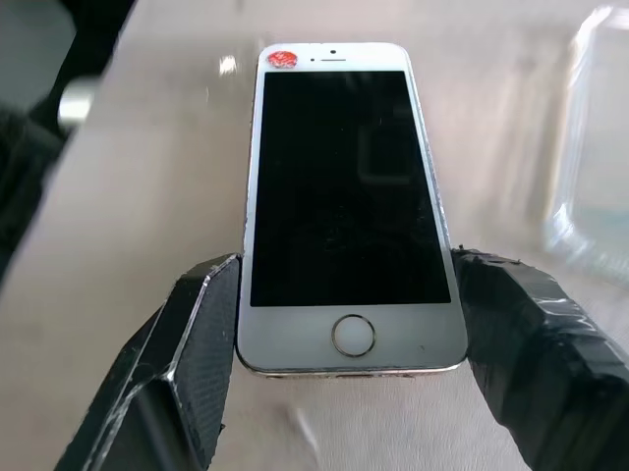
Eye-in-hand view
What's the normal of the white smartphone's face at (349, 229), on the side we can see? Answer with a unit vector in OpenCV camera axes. (-0.01, -0.50, -0.87)
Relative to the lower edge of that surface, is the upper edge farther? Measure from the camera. yes
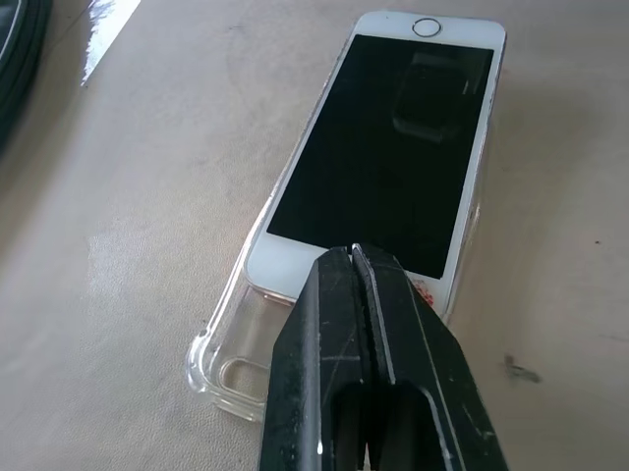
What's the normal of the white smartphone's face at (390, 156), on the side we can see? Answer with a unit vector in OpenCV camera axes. (-0.18, -0.41, -0.90)
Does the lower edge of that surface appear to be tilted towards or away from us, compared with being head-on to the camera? towards us
